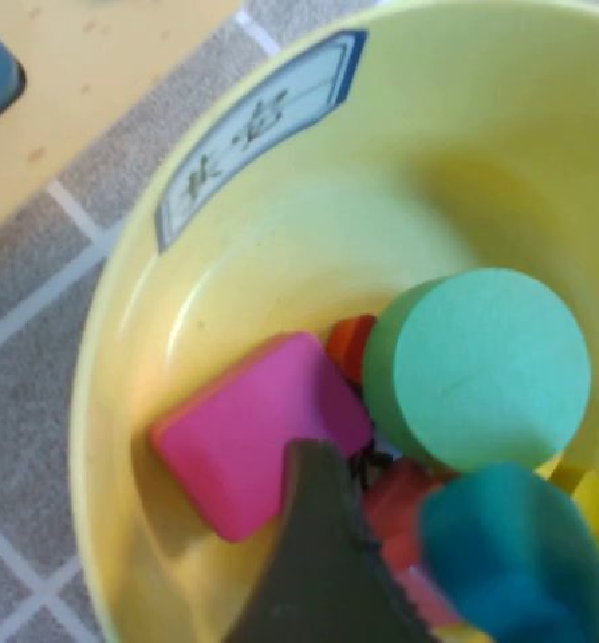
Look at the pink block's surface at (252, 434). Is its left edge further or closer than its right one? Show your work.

Normal (right, down, forward): (0.30, -0.13, -0.94)
Result: closer

